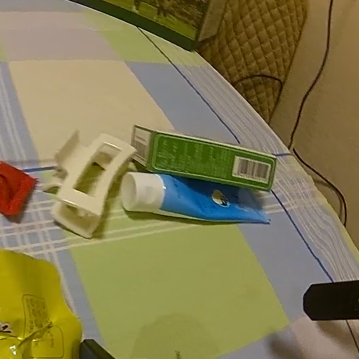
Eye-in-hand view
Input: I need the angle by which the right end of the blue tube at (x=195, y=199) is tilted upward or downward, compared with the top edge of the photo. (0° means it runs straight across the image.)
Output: down by 8 deg
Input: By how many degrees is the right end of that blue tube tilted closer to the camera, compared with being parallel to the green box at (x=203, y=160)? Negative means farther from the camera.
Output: -16
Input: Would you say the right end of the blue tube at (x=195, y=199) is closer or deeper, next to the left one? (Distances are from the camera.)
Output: deeper
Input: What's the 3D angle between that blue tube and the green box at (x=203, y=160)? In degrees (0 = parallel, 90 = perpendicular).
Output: 16 deg
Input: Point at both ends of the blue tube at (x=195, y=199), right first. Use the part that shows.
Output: (x=270, y=211) and (x=119, y=190)
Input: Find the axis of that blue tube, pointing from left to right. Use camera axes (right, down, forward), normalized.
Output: [0.75, 0.11, 0.65]
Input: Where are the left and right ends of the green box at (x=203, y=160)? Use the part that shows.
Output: (x=130, y=147) and (x=275, y=176)
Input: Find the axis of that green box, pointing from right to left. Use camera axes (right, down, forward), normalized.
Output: [-0.90, -0.12, -0.41]
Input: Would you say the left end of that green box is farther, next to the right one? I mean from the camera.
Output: nope
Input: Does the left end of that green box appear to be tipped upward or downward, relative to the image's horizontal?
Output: up
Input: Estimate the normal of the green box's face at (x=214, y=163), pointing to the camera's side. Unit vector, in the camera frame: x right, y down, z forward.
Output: [0.39, 0.18, -0.90]
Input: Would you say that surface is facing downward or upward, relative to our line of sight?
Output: down
